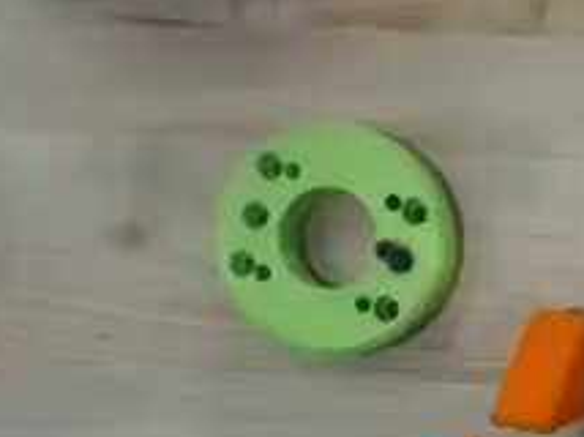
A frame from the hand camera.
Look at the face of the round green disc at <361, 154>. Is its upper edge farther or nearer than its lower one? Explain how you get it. Normal (right, down, forward): x=-0.39, y=-0.12, z=-0.91
Result: Farther.
